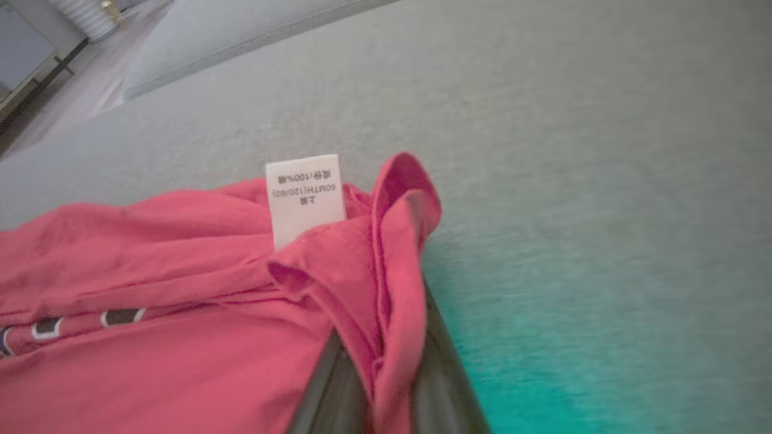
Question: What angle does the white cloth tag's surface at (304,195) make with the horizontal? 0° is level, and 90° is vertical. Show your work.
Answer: Normal (right, down, forward): [0.04, 0.01, -1.00]
Up: [-0.22, -0.54, -0.81]
Result: 37°

